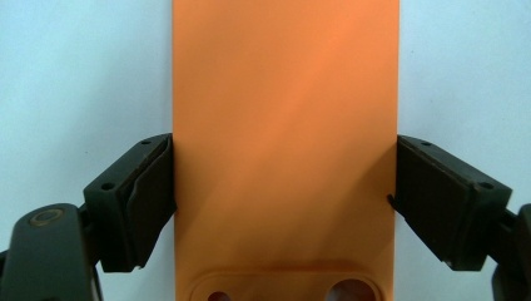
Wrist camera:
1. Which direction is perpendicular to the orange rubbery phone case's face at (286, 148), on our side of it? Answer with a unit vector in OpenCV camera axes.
(0.01, 0.05, -1.00)
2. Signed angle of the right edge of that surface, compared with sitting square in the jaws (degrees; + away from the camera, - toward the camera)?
1
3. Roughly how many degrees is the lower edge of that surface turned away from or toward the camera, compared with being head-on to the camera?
3° away from the camera
